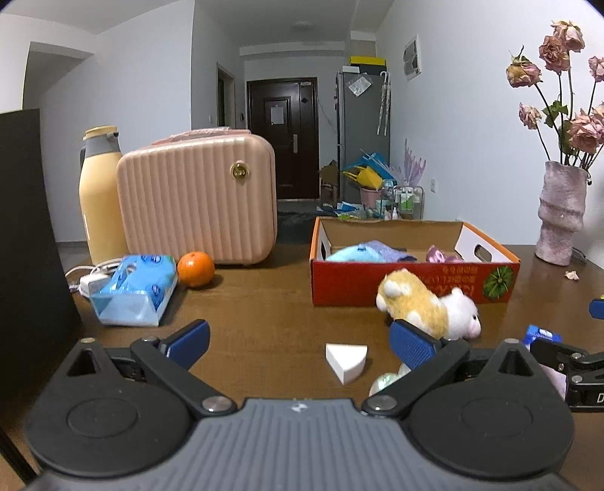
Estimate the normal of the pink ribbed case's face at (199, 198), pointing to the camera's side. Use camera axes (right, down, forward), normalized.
x=0.00, y=0.34, z=-0.94
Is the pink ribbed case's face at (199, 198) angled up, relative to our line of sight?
Nope
